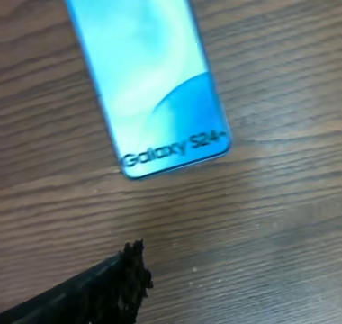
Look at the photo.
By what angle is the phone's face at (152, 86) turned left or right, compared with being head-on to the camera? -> 16° left.
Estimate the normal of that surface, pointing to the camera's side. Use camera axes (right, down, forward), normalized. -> [-0.22, 0.02, -0.98]
